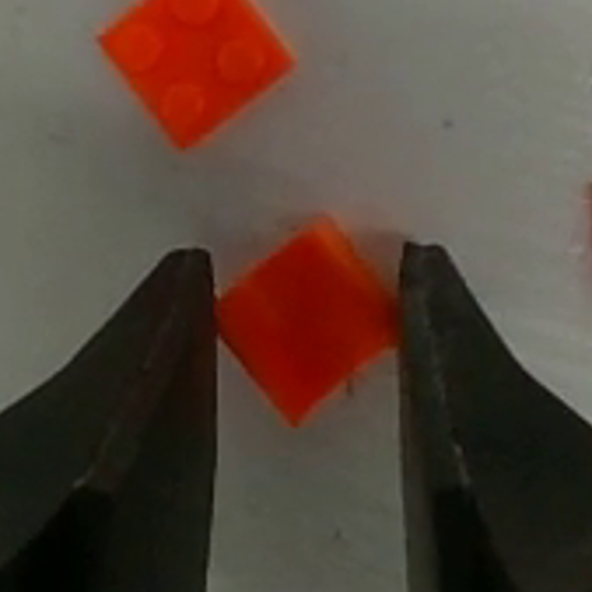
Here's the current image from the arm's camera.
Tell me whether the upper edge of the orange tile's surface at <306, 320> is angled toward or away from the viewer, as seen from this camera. toward
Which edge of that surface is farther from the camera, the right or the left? left
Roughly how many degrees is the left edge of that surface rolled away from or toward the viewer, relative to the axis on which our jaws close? 8° away
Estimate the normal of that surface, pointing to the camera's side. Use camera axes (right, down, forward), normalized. (-0.18, 0.22, -0.96)
